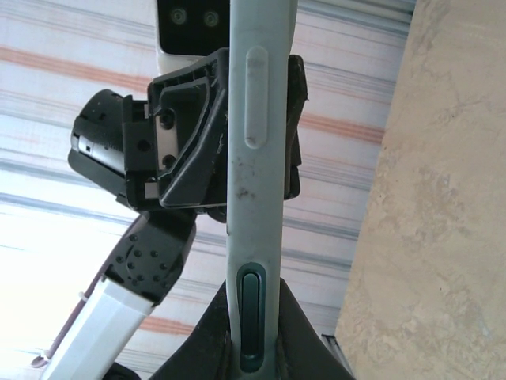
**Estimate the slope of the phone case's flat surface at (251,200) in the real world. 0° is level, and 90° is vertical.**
86 degrees

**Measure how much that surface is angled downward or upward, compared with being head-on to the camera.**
8 degrees down

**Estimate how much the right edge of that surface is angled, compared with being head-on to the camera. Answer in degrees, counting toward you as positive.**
2

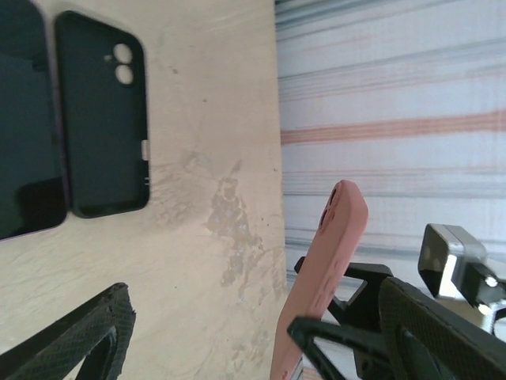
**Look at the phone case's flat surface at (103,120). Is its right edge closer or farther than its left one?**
Farther

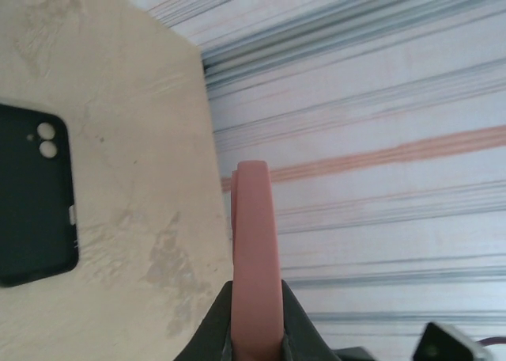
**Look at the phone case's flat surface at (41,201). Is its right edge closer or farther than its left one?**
Farther

